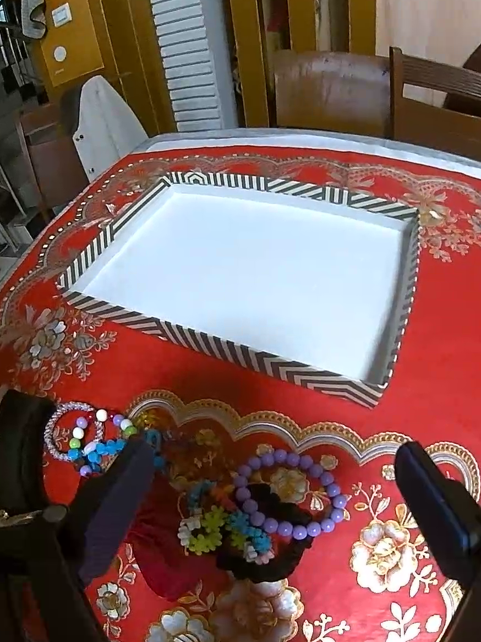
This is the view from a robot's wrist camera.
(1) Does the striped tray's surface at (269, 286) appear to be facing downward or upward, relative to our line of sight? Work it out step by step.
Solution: Normal (right, down, forward): [-0.15, -0.61, -0.78]
Result: up
